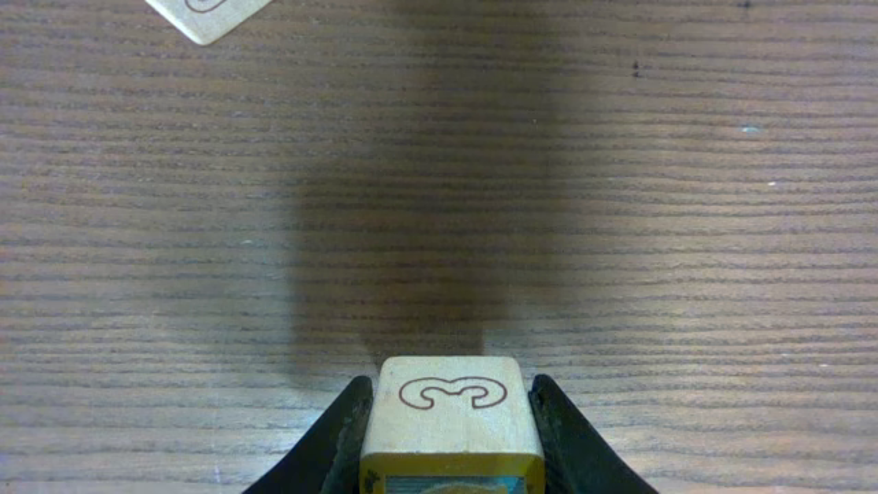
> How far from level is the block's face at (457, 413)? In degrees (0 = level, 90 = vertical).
76°
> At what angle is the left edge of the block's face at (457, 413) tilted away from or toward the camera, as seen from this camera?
toward by 4°
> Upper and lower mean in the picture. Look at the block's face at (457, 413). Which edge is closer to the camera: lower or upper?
lower
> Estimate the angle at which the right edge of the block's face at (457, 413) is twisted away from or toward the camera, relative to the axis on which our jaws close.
away by 1°
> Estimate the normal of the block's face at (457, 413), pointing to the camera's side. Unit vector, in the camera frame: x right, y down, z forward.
(0.02, -0.96, -0.29)
